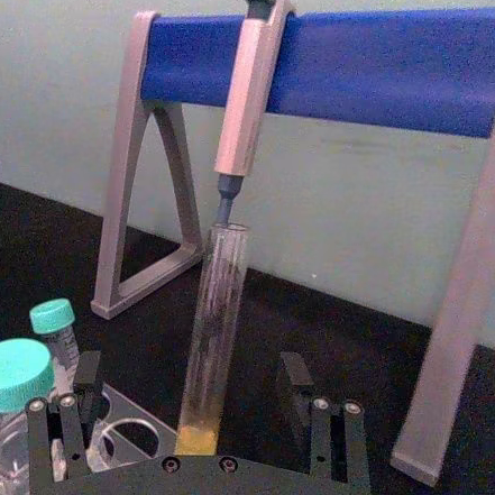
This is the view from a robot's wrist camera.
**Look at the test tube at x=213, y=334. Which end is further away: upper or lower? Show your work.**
Ends: lower x=194, y=457; upper x=230, y=223
Axis, upper to lower (right, down, forward): [-0.16, 0.97, 0.19]
Result: lower

